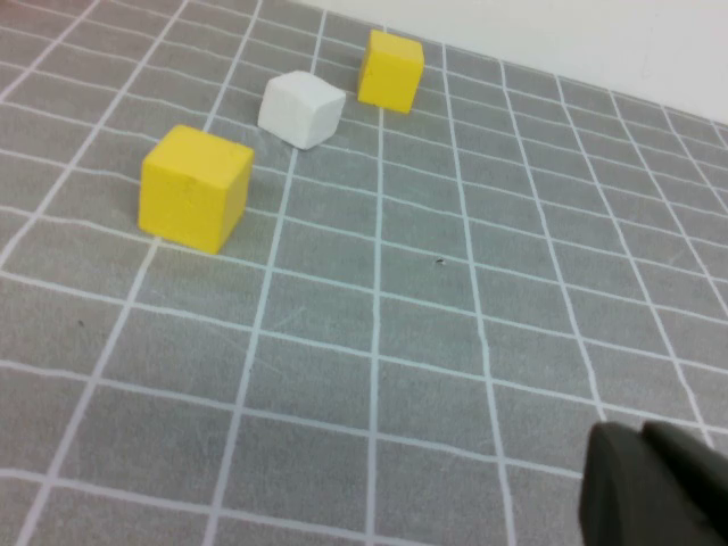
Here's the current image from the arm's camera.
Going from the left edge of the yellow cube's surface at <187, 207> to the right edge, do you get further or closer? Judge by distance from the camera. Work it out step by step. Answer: Normal (right, down, forward): [-0.19, 0.59, -0.78]
Result: Closer
